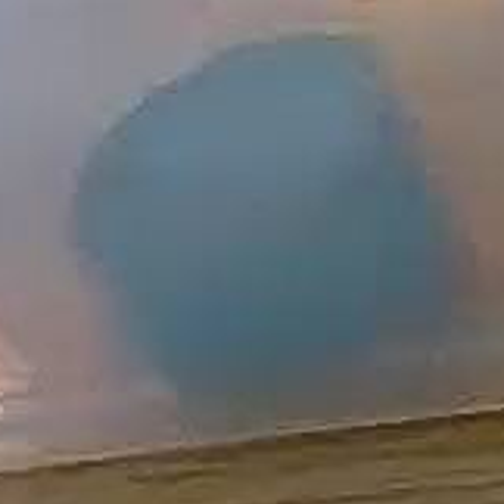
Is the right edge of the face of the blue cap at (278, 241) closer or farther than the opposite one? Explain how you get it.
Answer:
Normal (right, down, forward): [-0.22, 0.71, -0.67]
Result: Closer
